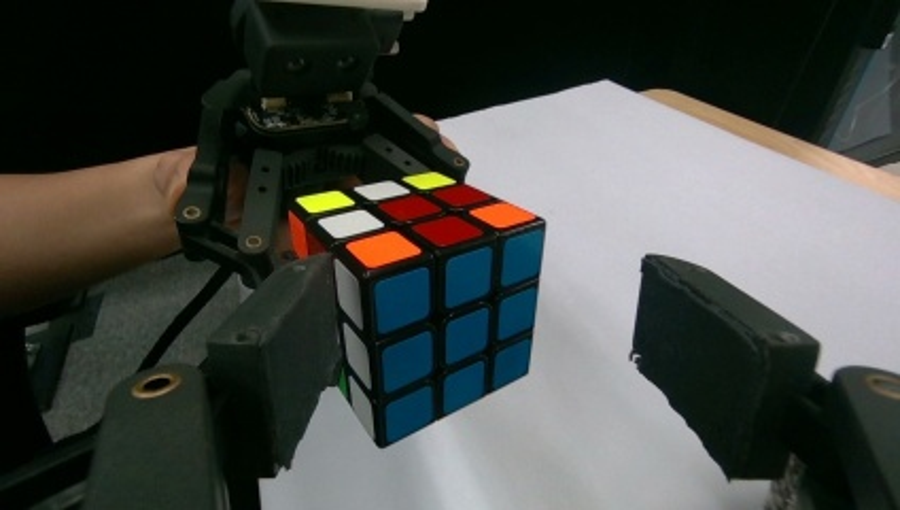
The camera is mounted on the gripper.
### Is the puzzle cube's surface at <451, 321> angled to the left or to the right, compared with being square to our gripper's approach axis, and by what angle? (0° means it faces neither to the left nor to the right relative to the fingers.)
31° right

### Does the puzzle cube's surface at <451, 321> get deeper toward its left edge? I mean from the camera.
nope

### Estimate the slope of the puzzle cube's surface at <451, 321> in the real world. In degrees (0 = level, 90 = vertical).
80°

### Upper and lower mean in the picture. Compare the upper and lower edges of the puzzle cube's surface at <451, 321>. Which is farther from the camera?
lower

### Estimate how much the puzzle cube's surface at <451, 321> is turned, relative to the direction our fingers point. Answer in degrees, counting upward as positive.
-5

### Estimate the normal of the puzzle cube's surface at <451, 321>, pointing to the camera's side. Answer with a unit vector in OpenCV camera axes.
x=0.52, y=0.33, z=-0.79

